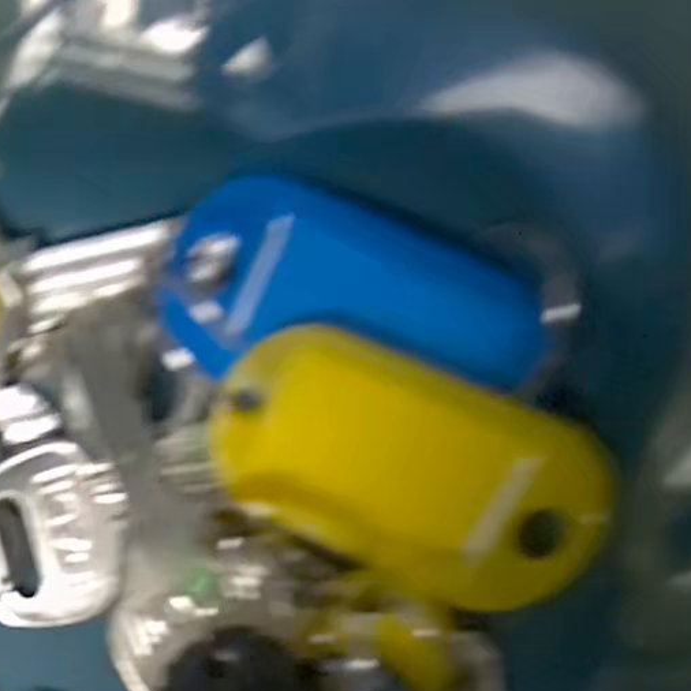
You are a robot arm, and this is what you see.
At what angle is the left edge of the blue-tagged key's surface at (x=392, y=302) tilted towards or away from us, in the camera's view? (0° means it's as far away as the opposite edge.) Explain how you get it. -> Normal (right, down, forward): x=0.03, y=0.08, z=-1.00
Result: towards us by 4 deg
